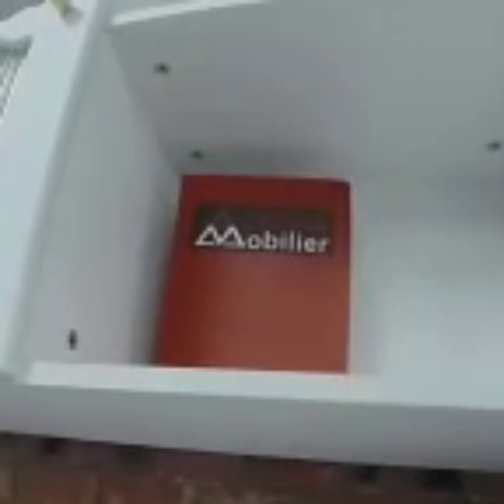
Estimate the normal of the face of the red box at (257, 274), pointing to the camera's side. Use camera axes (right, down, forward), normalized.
[-0.01, -0.49, -0.87]

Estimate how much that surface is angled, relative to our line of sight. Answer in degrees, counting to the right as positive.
0

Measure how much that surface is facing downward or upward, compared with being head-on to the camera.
27° up.

